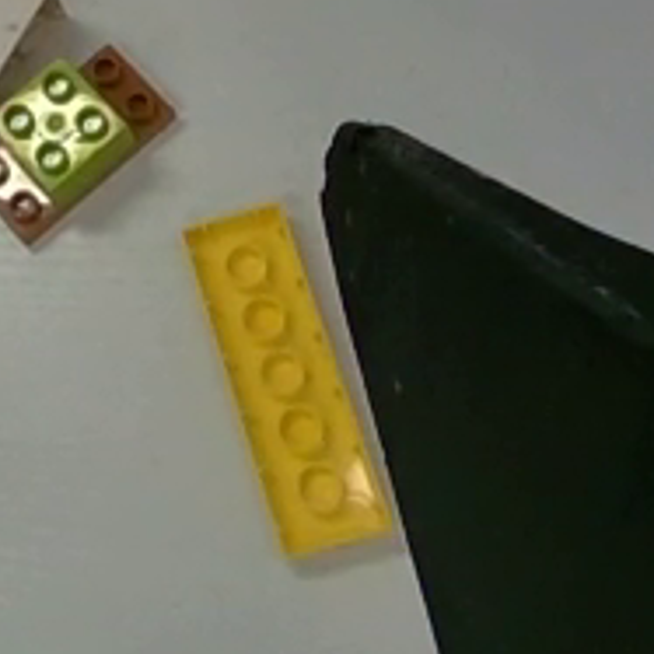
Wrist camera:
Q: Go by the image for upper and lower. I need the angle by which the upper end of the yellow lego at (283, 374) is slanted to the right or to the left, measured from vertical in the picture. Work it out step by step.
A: Ends: upper (228, 216); lower (343, 544)
Result: 19° left.
